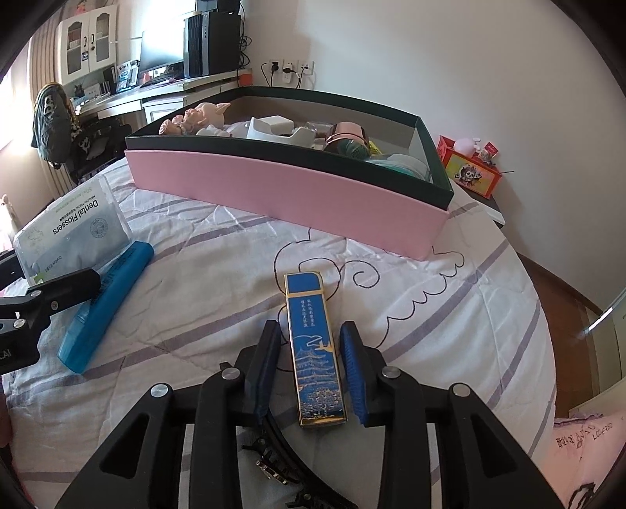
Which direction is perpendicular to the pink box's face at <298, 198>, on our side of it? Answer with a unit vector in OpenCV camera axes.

[-0.28, 0.67, -0.68]

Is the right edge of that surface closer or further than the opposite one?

Closer

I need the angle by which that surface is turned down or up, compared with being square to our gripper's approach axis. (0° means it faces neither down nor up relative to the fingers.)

33° down

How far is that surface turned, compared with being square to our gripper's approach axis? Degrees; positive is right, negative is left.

-20

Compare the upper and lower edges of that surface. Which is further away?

Lower

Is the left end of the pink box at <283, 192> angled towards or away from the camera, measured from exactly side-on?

Away

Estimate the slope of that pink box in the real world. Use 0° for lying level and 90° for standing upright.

1°

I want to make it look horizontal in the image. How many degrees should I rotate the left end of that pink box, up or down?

Turn it 13° down

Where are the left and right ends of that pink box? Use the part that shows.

<123, 166> and <440, 241>

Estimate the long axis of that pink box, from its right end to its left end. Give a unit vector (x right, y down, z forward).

[-0.95, -0.29, 0.11]

